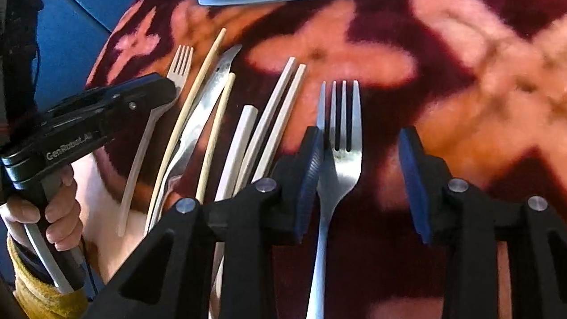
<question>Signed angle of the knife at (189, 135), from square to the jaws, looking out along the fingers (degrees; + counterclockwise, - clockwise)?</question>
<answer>-28</answer>
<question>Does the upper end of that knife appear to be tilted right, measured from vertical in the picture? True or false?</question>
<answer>True.</answer>
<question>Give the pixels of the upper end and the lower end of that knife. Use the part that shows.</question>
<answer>(239, 44) and (151, 229)</answer>
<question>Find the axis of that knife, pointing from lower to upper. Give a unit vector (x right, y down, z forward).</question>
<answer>(0.43, -0.90, -0.01)</answer>
